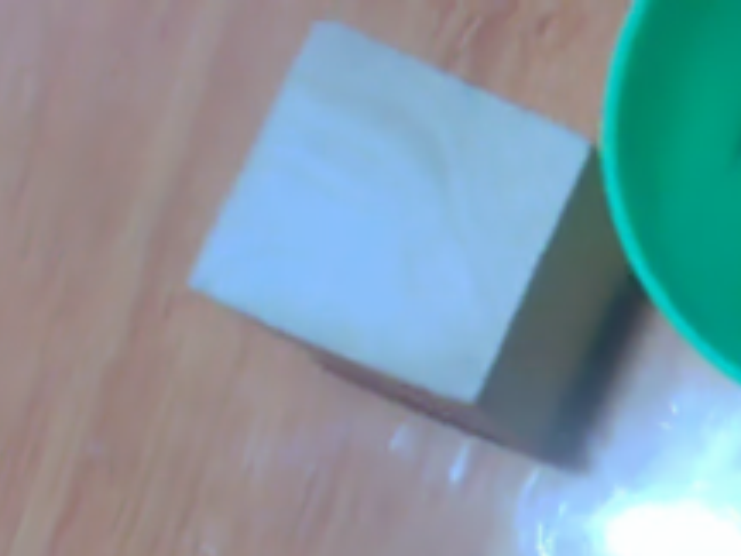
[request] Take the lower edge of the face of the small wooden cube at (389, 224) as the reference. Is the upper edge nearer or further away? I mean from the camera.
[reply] further away
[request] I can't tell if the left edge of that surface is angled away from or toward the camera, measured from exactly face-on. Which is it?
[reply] away from the camera
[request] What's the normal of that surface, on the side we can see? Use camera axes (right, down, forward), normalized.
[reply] x=-0.31, y=-0.22, z=-0.92
